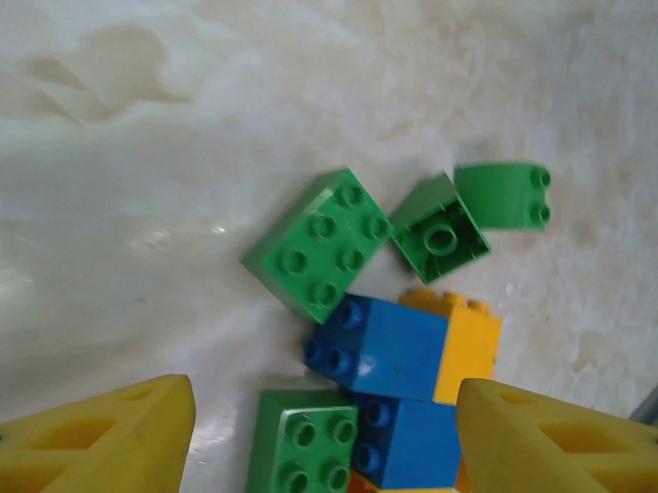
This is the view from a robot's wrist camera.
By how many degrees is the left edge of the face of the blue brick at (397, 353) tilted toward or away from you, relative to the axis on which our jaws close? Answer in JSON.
{"direction": "toward", "degrees": 31}
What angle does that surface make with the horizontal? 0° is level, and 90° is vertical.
1 degree
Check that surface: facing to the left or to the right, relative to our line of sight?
Right
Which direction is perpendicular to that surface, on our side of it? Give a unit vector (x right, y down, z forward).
[0.52, 0.02, -0.85]
